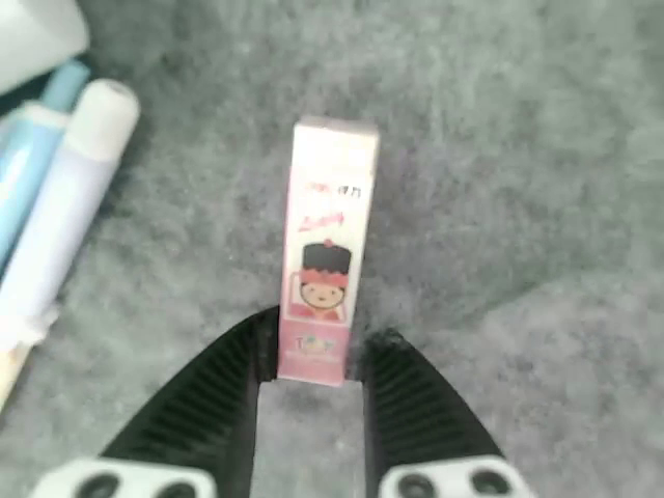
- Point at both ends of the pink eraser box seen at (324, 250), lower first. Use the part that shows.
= (313, 383) and (335, 119)
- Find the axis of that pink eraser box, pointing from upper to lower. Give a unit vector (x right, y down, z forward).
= (-0.08, 0.89, 0.45)
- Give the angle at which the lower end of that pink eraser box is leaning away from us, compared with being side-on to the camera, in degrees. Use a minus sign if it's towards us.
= 29
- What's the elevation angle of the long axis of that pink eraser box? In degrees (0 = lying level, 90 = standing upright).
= 2°
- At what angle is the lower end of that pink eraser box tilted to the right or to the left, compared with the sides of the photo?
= 5° to the left
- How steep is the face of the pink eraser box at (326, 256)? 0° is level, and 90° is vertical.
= 5°
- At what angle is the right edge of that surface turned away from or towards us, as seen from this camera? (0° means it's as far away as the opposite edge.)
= 6° towards us
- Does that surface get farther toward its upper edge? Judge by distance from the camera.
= no
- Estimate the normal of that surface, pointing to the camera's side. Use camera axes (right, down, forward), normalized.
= (-0.09, 0.44, -0.89)
